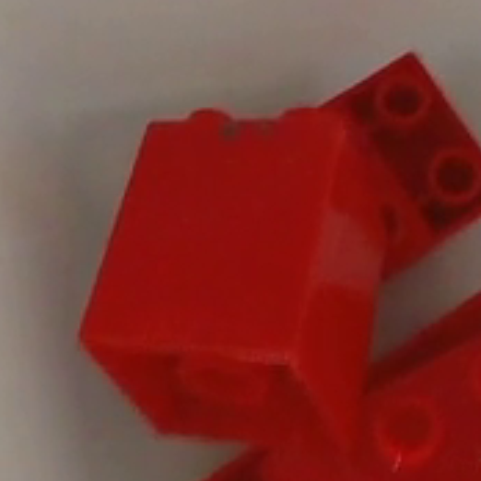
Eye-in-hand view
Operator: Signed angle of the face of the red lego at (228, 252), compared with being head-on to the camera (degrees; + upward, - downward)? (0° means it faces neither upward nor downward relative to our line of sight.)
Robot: 36
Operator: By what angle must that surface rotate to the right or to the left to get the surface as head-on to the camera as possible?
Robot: Turn it 17° to the right
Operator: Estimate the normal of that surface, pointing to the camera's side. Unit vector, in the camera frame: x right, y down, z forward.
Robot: (-0.24, -0.58, -0.78)
